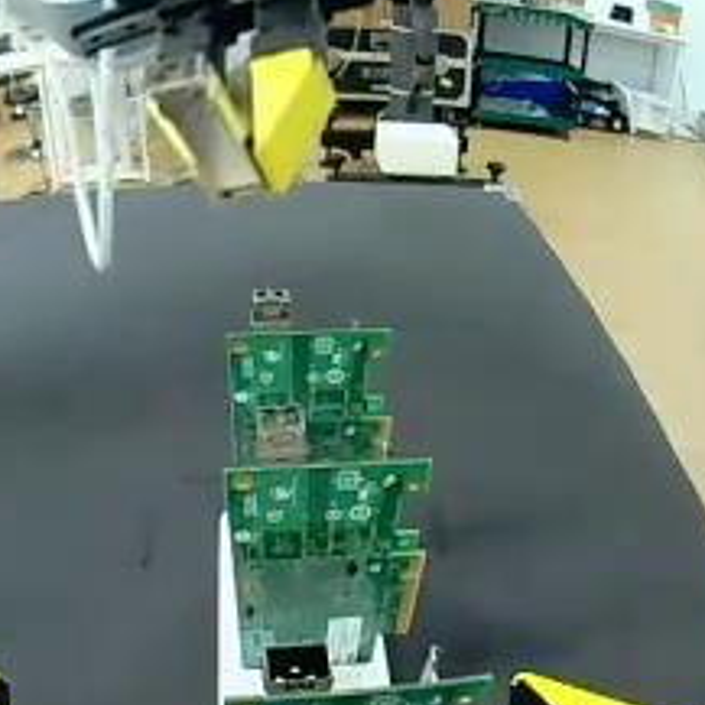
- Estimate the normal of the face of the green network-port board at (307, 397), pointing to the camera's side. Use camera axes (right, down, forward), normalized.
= (0.11, 0.55, -0.83)
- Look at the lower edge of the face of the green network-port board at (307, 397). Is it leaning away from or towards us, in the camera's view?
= Away
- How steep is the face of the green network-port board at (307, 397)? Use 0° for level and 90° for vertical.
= 89°
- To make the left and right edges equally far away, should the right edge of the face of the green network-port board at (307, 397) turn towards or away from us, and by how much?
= Turn it 4° towards us
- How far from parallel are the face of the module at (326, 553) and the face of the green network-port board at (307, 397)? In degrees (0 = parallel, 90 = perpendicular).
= 5°
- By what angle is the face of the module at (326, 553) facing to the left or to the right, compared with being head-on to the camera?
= 1° right
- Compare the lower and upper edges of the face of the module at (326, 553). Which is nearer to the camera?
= Upper
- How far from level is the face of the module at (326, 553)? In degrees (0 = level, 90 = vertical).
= 86°
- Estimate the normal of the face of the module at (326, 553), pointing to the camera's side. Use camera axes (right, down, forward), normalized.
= (0.05, 0.51, -0.86)
